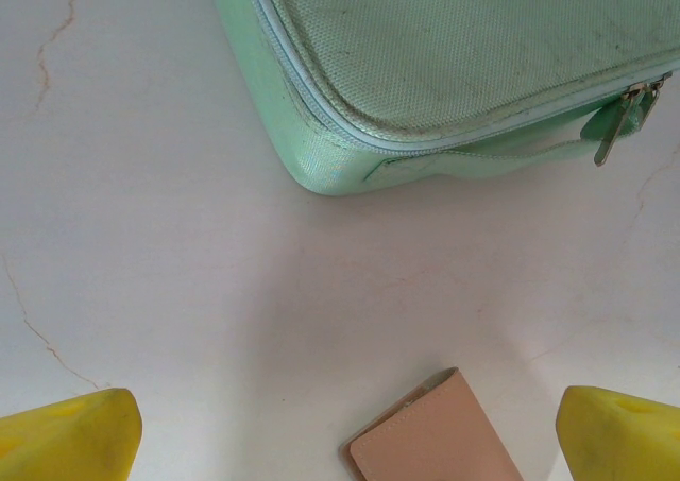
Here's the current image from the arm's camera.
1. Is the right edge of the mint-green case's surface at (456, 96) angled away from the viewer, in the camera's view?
Yes
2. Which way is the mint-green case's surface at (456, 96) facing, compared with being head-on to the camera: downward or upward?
Up
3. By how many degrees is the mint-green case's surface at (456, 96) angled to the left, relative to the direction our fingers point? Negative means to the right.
-16
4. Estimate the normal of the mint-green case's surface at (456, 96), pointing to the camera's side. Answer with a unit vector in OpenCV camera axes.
(0.21, -0.18, -0.96)
